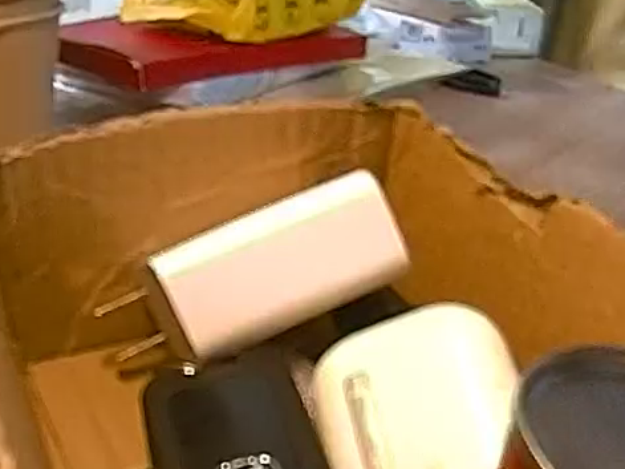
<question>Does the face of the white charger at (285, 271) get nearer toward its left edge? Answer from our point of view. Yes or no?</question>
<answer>Yes</answer>
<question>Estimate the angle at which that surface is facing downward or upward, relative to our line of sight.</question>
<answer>Up by 2°</answer>
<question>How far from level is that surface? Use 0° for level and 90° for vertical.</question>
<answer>60°</answer>
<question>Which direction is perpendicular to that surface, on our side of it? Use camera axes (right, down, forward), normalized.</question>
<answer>x=0.27, y=-0.07, z=-0.96</answer>
